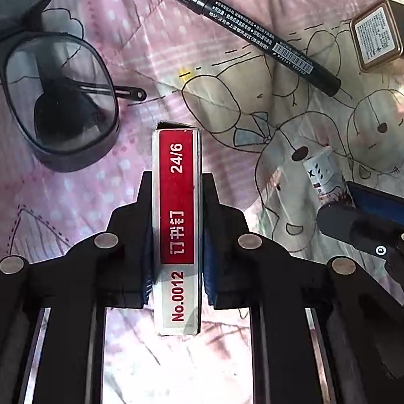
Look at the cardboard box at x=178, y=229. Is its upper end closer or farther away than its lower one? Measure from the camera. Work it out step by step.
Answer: Ends: upper x=176, y=123; lower x=181, y=334
Axis, lower to upper (right, down, forward): x=-0.01, y=-0.97, z=-0.23
Result: closer
